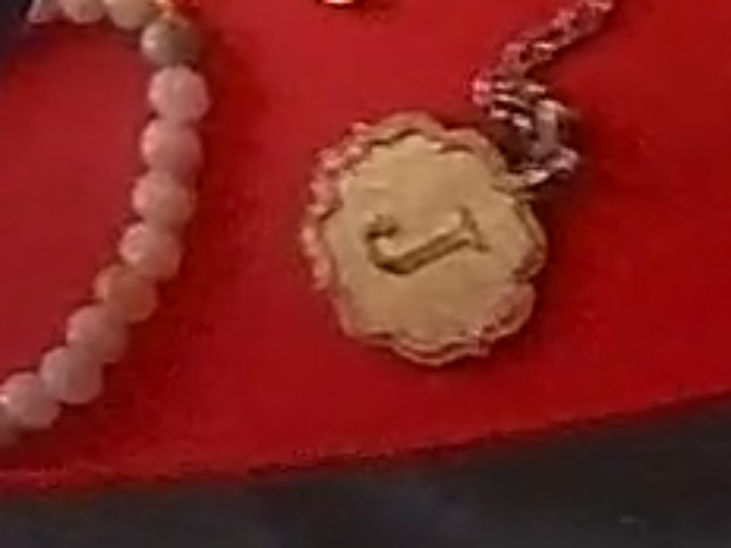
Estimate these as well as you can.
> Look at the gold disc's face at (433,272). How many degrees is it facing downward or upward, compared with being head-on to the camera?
3 degrees upward
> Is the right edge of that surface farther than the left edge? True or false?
False
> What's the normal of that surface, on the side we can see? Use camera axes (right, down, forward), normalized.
(-0.47, -0.05, -0.88)
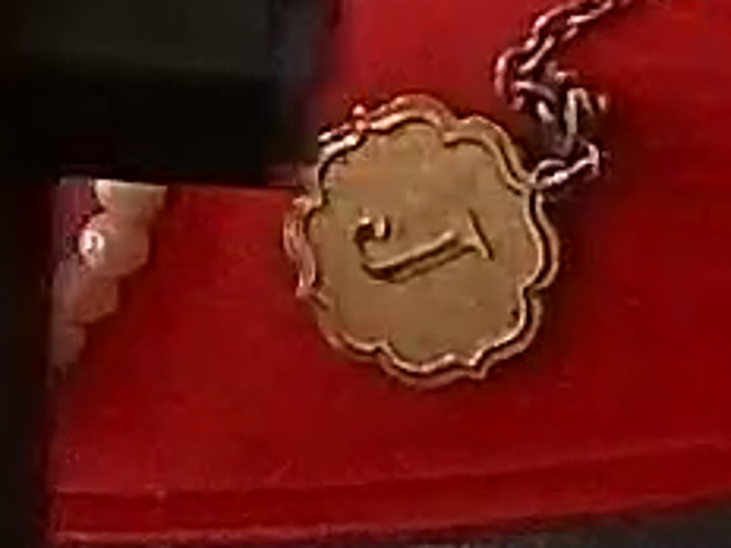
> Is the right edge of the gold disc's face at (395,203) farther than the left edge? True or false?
False
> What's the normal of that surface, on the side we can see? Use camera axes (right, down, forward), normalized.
(-0.49, 0.01, -0.87)
